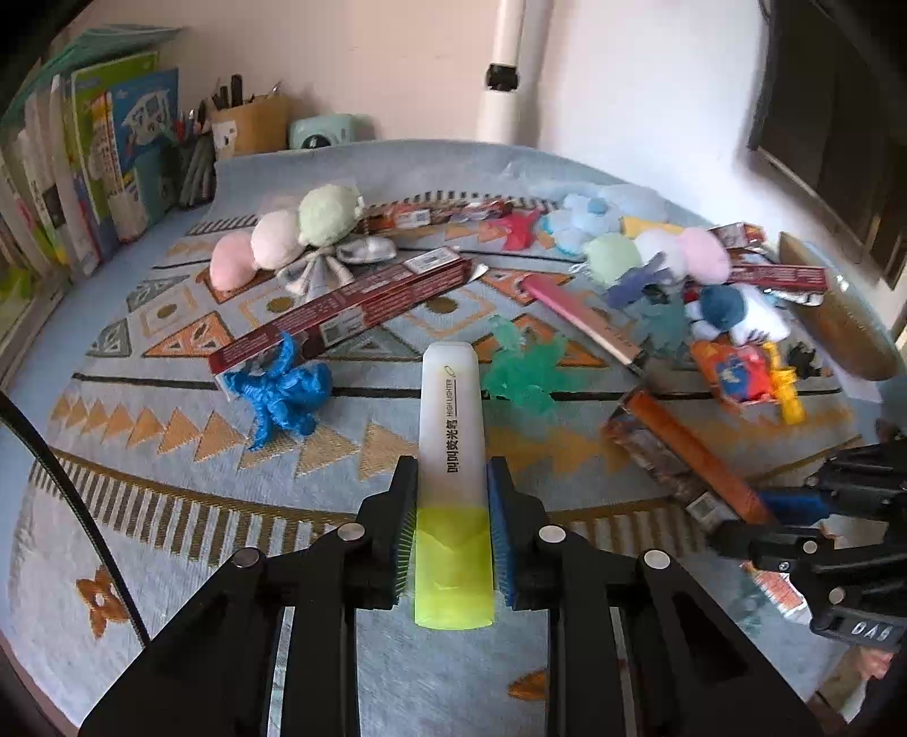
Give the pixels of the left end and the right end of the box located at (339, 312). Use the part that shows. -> (212, 373) and (472, 263)
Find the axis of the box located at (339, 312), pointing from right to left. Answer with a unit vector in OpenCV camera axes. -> [-0.76, 0.42, -0.50]
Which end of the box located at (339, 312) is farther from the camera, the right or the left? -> right
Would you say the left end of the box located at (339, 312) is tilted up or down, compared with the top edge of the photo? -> down
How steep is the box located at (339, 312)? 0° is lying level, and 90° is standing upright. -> 2°
